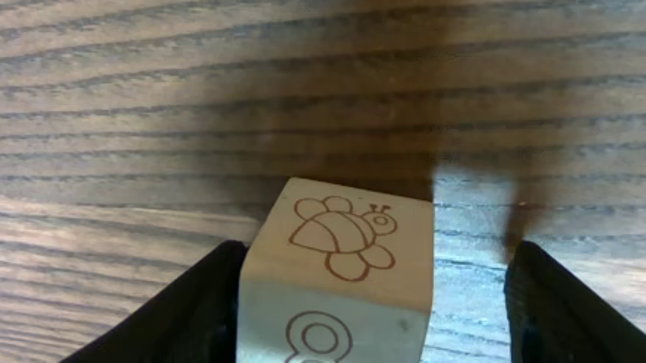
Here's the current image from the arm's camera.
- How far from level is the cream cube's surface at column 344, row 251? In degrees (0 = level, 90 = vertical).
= 86°
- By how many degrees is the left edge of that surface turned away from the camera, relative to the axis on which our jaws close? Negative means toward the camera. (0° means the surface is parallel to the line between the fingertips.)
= -8
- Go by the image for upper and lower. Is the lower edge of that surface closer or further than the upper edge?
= closer
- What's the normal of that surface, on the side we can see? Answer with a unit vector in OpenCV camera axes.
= [0.11, -0.81, -0.57]
